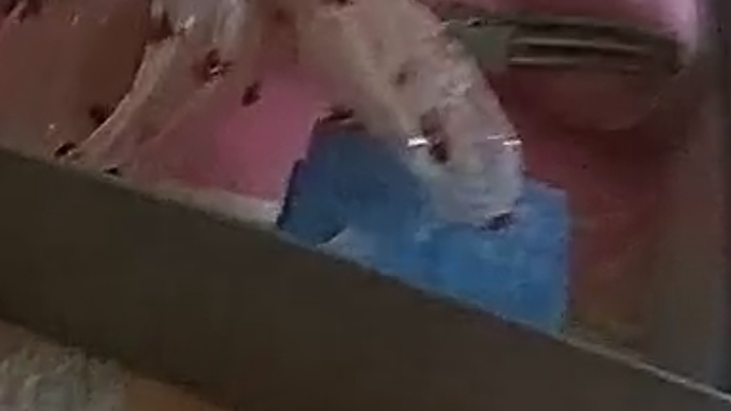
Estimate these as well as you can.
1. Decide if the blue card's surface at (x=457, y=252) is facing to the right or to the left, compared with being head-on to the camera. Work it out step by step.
Normal (right, down, forward): [0.27, -0.63, -0.72]
Result: right
